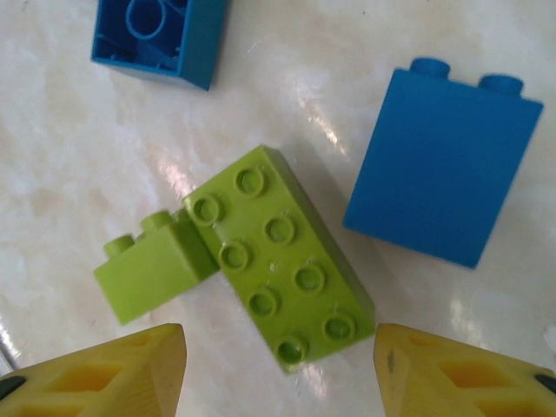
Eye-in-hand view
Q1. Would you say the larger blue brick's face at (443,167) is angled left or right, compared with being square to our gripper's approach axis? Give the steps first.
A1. Normal (right, down, forward): [-0.26, 0.10, -0.96]
Fingers: [0.00, -0.43, 0.91]
Result: left

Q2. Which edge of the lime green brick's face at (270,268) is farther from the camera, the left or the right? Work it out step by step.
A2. Normal (right, down, forward): [-0.17, 0.07, -0.98]
Result: left

